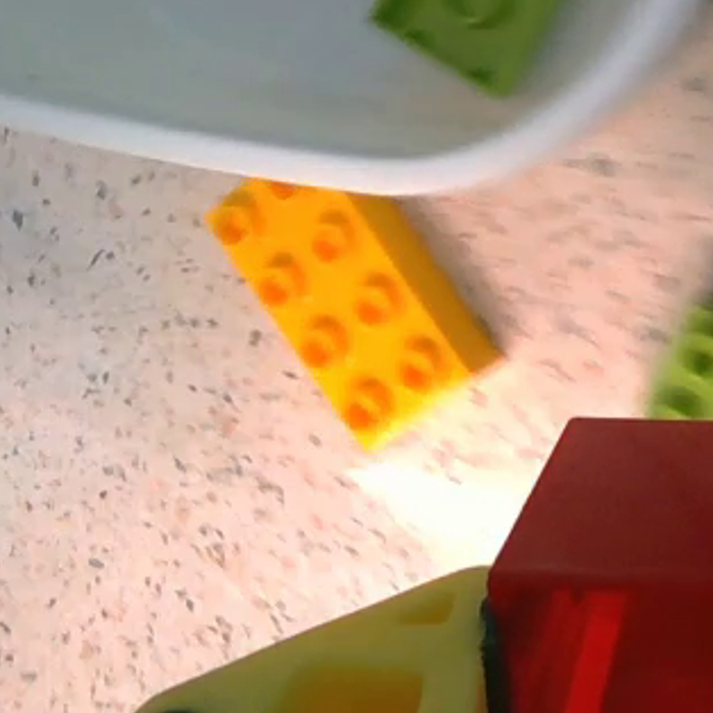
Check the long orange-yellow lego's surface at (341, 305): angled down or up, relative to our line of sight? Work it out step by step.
Normal (right, down, forward): (-0.51, 0.19, -0.84)
Result: Down.

